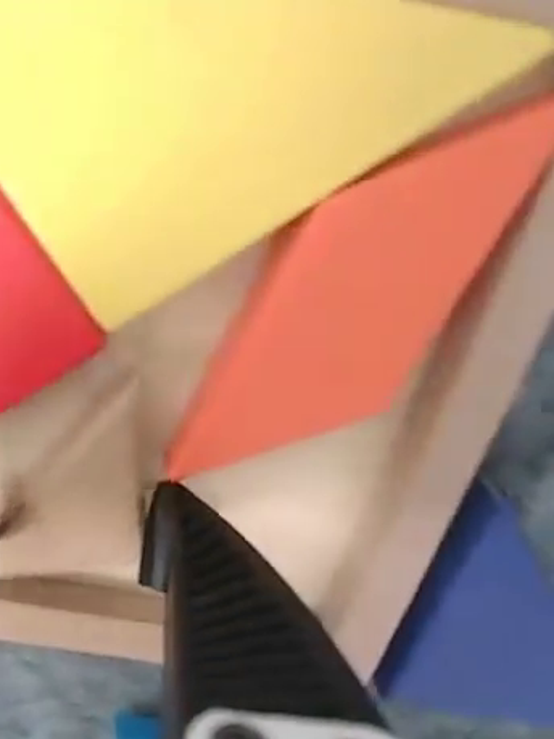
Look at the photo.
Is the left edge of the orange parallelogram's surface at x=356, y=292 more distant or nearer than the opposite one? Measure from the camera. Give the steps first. Normal (right, down, forward): x=0.25, y=0.45, z=-0.86
Result: nearer
